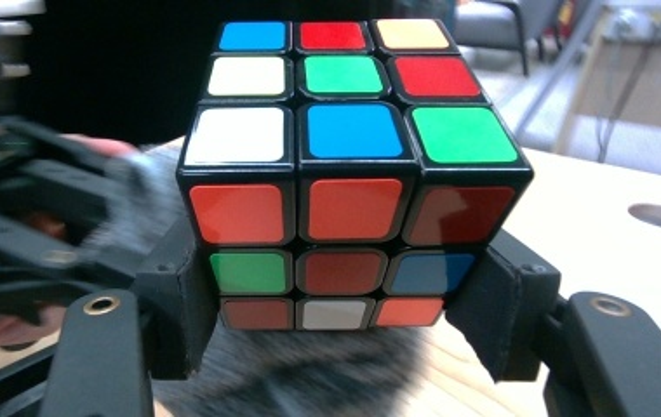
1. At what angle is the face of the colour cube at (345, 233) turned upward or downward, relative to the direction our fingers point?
28° down
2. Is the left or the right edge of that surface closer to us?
Left
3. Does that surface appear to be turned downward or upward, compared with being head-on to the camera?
Down
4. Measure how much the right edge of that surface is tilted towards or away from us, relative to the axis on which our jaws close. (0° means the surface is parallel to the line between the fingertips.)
1° away
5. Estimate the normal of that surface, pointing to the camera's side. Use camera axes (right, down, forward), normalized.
[0.07, 0.72, -0.69]
